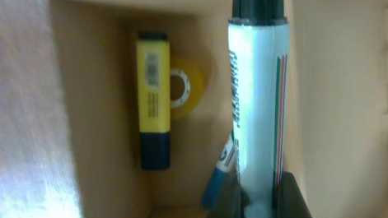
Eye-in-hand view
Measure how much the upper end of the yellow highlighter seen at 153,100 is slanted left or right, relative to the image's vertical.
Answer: left by 1°
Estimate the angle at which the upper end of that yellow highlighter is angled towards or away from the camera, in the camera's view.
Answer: towards the camera by 11°
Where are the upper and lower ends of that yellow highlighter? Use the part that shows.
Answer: 152,32 and 155,170
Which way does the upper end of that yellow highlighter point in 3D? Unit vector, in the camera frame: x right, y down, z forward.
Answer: x=0.00, y=-0.98, z=-0.22
